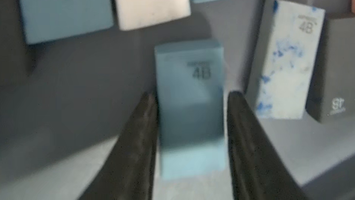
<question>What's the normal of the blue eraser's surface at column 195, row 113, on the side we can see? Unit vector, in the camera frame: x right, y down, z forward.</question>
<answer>[0.08, 0.52, -0.85]</answer>
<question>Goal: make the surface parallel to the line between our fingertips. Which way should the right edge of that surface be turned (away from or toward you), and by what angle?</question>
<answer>turn it toward me by 7 degrees</answer>
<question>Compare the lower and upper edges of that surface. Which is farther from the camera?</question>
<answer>the lower edge</answer>
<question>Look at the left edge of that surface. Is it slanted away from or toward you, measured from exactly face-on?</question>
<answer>toward me</answer>
